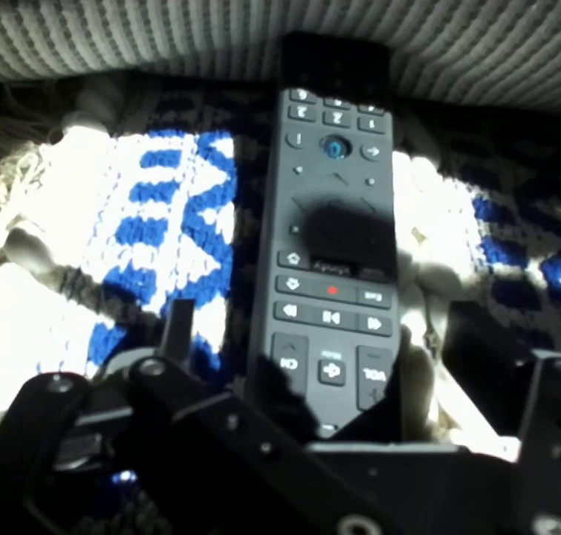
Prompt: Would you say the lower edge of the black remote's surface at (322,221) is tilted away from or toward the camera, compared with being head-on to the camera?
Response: toward the camera

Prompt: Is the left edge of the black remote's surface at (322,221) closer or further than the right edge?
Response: closer

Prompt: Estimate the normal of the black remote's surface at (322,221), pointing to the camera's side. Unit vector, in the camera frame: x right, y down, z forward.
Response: [0.19, -0.44, -0.88]

